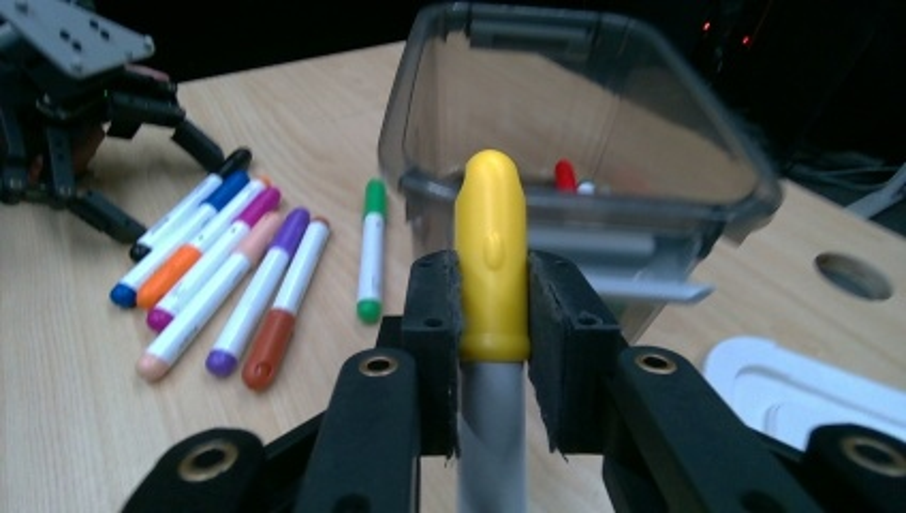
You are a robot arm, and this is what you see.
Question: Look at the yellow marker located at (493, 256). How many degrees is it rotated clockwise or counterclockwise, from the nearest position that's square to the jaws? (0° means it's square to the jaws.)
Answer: 0 deg

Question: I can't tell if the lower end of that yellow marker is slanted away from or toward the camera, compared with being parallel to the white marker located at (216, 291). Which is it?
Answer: Away

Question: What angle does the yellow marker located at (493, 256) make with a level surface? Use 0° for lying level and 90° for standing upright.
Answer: 28 deg

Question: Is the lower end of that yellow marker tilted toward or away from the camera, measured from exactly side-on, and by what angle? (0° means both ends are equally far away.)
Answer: Toward by 19 deg

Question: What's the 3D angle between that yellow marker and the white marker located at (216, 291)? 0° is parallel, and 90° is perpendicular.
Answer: 31 deg

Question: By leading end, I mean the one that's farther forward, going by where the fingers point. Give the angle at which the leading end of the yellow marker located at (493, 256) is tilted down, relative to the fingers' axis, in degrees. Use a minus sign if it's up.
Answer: -54

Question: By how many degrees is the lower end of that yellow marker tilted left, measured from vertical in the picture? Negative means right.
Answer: -1

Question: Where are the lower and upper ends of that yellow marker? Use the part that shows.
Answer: (495, 362) and (491, 150)

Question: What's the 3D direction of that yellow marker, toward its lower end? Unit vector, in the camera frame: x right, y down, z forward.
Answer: [-0.01, 0.95, -0.32]

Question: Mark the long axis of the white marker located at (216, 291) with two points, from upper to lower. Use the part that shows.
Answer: (279, 215) and (143, 377)

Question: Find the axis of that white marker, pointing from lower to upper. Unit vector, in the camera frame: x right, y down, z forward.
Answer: [0.26, -0.67, 0.70]

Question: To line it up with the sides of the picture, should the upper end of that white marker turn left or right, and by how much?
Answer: Turn it left by 40 deg

